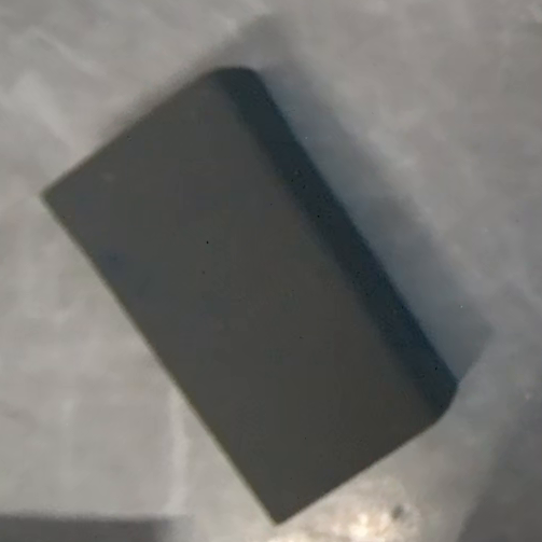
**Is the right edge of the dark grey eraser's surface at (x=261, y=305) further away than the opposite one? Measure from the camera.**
Nope.

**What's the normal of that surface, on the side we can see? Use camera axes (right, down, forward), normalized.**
x=-0.43, y=0.24, z=-0.87

